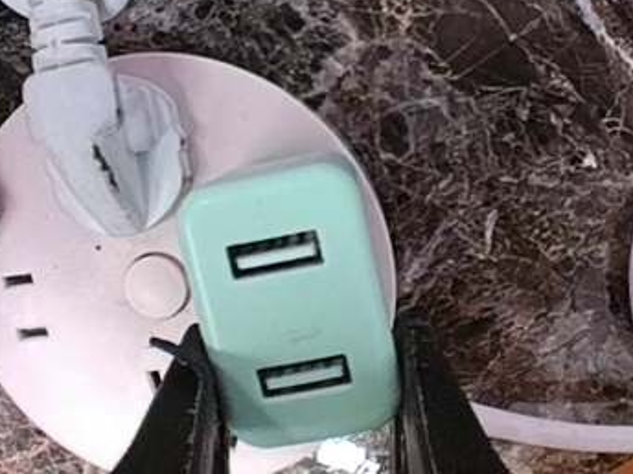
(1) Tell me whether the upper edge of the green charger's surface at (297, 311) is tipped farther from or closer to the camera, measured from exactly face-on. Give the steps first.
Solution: Normal (right, down, forward): (-0.01, 0.14, -0.99)
Result: Closer to the camera.
